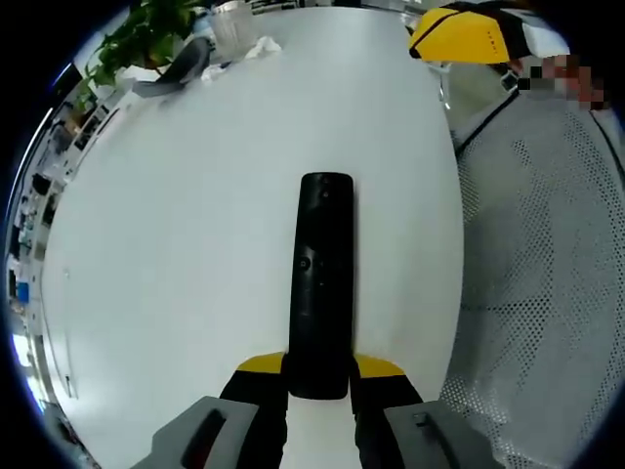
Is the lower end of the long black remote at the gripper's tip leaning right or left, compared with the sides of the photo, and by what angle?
1 degree left
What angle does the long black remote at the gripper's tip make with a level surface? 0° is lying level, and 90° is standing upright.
0 degrees
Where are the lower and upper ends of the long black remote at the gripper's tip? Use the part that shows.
321,399 and 323,173
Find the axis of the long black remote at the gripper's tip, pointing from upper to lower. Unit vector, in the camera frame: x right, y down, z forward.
[-0.02, 0.95, -0.32]
